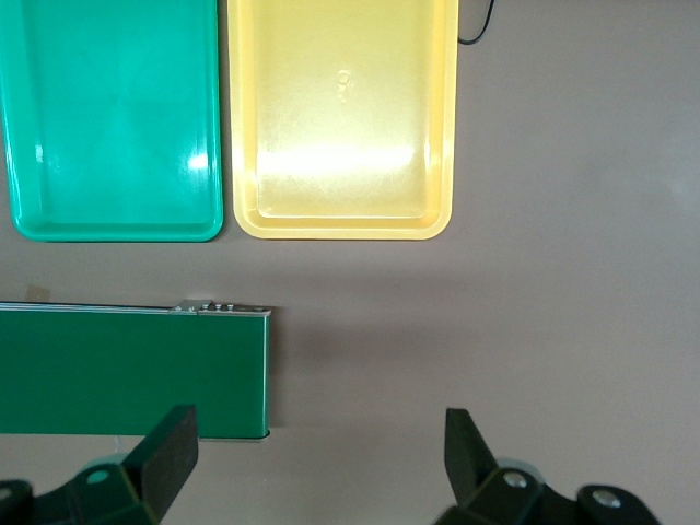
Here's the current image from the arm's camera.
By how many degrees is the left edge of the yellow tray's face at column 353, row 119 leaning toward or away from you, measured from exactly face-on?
2° toward me.
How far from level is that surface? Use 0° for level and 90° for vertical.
1°.
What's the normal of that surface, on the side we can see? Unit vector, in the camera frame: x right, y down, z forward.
[0.02, 0.13, -0.99]
